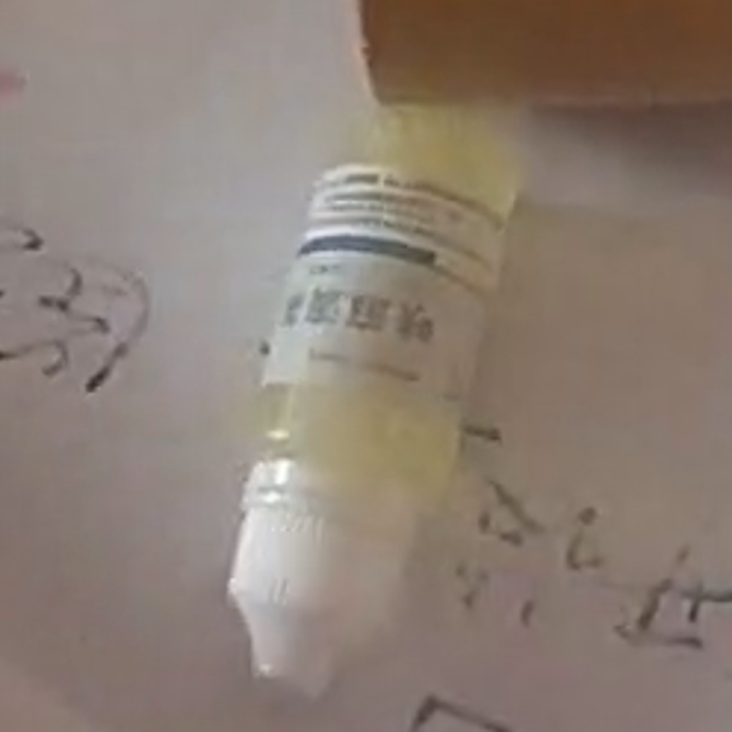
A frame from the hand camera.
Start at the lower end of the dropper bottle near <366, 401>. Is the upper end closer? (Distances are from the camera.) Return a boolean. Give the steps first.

Ends: upper <436, 106>; lower <293, 692>
Axis, lower to upper (right, down, forward): x=0.22, y=-0.96, z=0.18
Result: false

